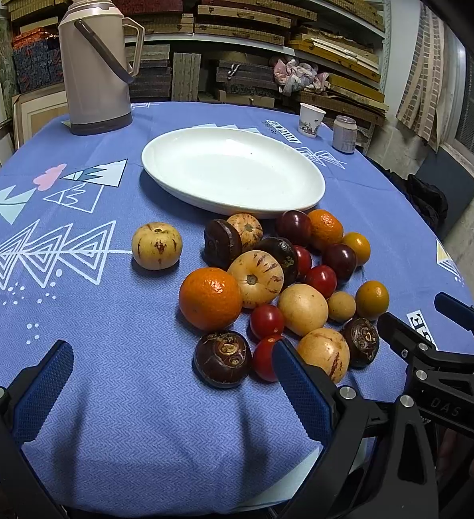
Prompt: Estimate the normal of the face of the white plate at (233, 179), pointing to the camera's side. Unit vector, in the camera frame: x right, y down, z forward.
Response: x=0.20, y=-0.65, z=-0.73

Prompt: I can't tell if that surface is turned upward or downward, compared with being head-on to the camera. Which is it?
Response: up

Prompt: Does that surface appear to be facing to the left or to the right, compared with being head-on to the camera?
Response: right

